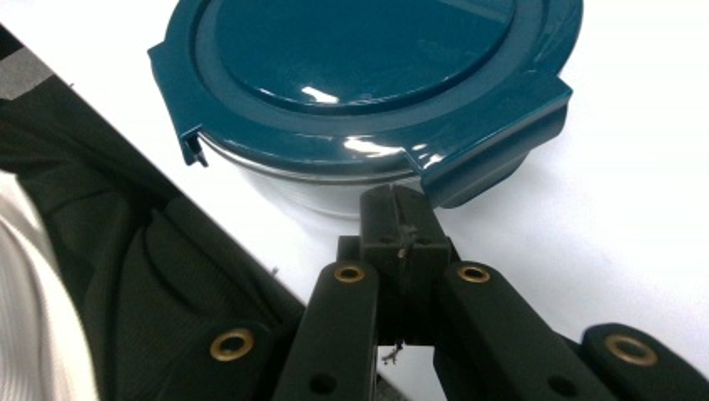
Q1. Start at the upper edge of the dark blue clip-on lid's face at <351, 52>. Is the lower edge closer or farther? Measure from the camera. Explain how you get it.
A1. Normal (right, down, forward): x=-0.14, y=-0.36, z=-0.92
Result: Closer

